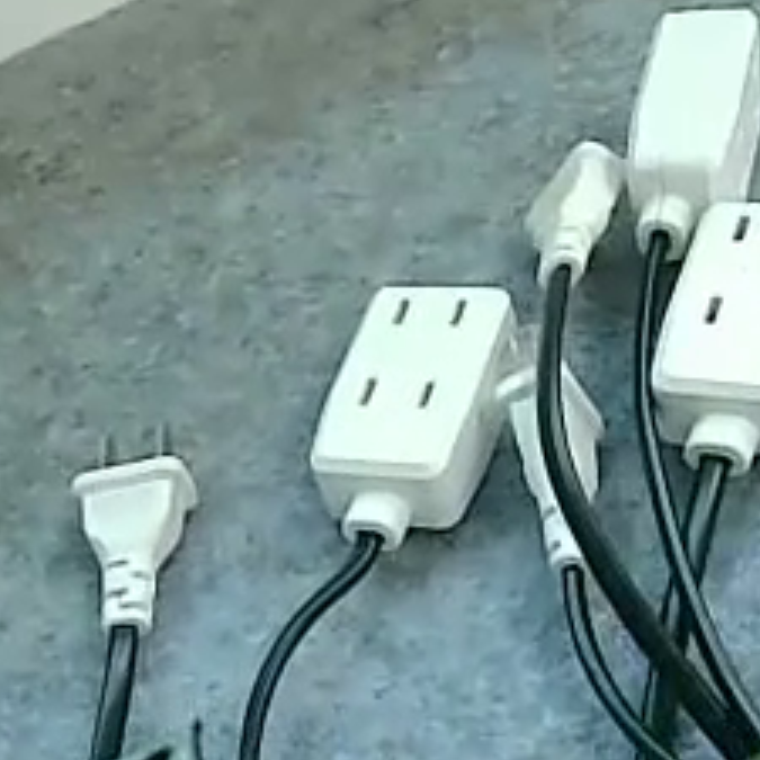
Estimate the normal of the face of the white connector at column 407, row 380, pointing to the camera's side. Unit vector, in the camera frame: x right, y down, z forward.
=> (-0.23, -0.69, -0.69)
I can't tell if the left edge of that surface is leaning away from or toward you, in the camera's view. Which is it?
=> away
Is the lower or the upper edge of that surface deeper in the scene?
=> upper
